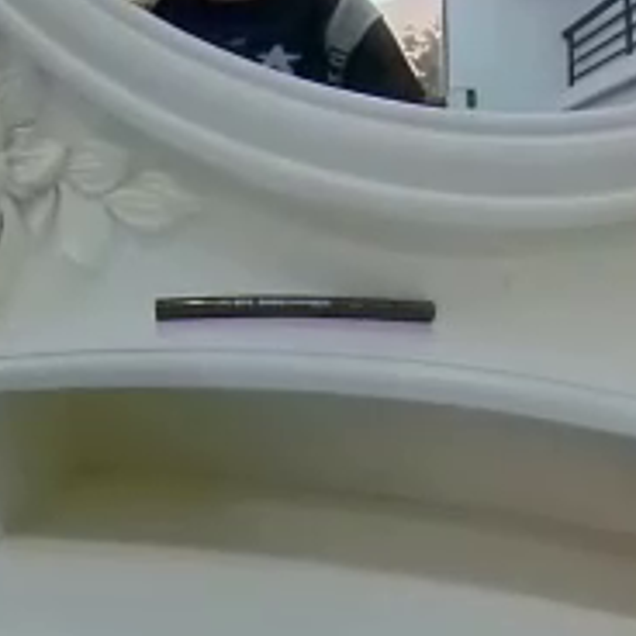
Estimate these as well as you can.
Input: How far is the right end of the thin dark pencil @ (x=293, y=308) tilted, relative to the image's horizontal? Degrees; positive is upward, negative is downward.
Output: -1
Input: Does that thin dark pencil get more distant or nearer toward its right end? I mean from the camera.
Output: more distant
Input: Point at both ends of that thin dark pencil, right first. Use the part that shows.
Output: (x=434, y=316) and (x=156, y=309)
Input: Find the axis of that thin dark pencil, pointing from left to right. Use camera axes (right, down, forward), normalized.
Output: [0.96, 0.04, 0.26]
